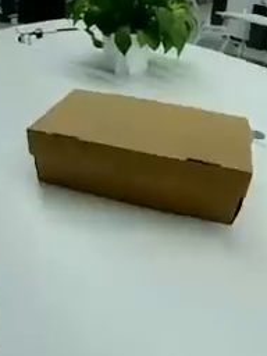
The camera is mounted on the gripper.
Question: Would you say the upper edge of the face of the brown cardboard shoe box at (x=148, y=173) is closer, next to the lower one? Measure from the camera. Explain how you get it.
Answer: Normal (right, down, forward): [-0.29, 0.61, -0.74]
Result: Yep.

